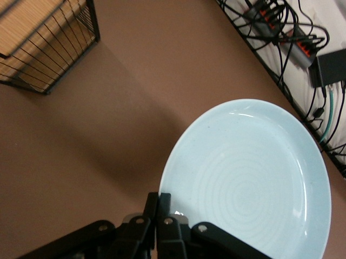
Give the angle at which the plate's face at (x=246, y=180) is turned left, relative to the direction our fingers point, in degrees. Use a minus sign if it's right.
-13
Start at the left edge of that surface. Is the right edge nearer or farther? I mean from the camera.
Farther
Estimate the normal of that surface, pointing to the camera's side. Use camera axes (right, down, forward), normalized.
x=0.22, y=-0.09, z=-0.97
